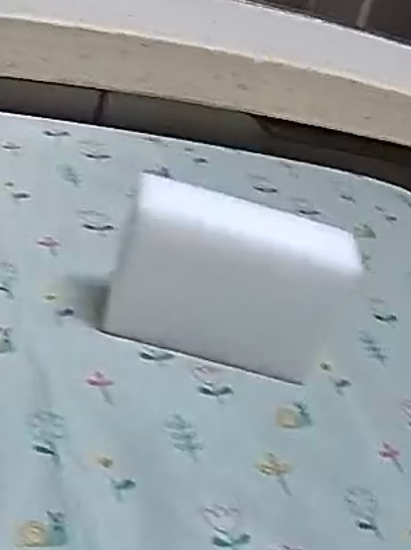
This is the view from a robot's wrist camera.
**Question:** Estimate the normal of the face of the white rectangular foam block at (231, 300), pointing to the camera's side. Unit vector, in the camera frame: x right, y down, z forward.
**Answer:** (-0.01, 0.58, -0.81)

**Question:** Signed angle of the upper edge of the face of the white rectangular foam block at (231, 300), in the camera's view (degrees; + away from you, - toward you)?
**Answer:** -37

